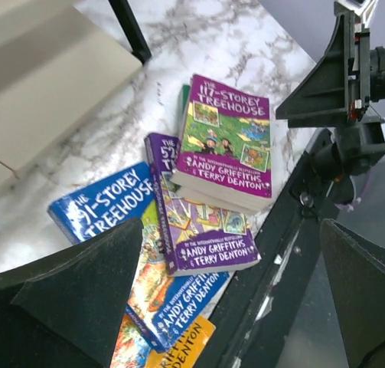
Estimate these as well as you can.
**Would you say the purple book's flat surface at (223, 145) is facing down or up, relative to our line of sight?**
Up.

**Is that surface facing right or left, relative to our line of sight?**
Right.

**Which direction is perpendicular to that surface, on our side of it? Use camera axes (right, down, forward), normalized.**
(0.33, -0.52, -0.79)

